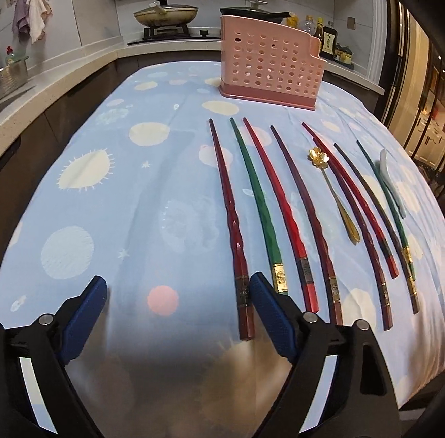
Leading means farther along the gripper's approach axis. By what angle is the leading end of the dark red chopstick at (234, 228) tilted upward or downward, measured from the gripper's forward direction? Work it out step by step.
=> Ends: upper (210, 118); lower (247, 340)
Axis, lower to upper (right, down, forward): (-0.12, -0.82, 0.57)
Fingers: (-0.23, -0.27, 0.94)
Result: 39° upward.
